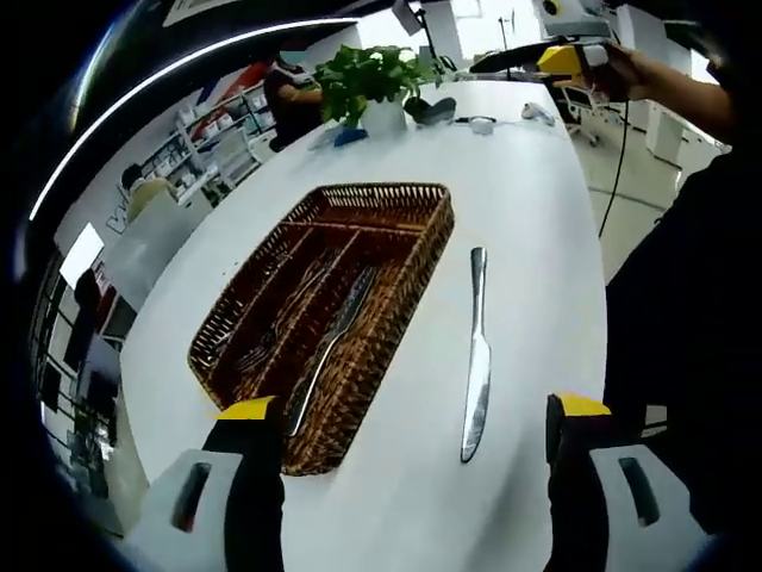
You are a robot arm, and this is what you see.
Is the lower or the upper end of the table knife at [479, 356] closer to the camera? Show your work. Ends: upper [477, 247]; lower [470, 463]
Axis, lower to upper (right, down, forward): (0.21, -0.79, 0.58)
Result: lower
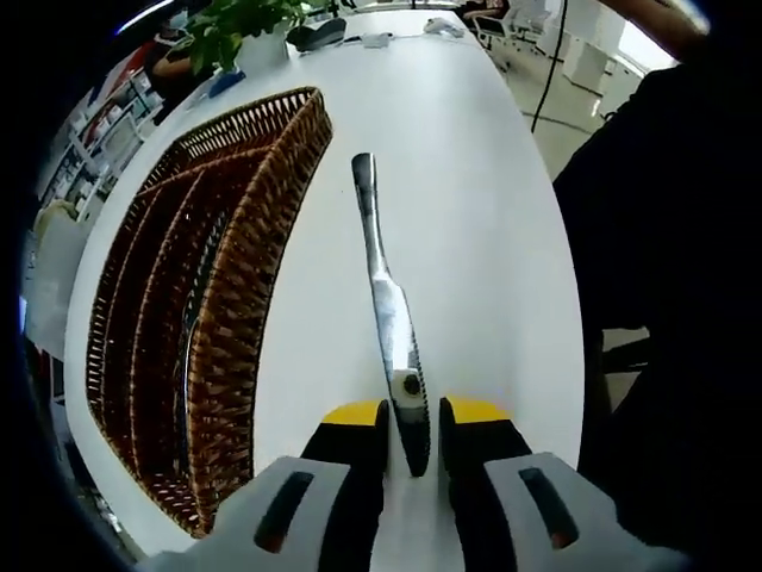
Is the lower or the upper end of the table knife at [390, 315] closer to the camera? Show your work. Ends: upper [357, 154]; lower [427, 474]
Axis, lower to upper (right, down, forward): (-0.18, -0.88, 0.43)
Result: lower
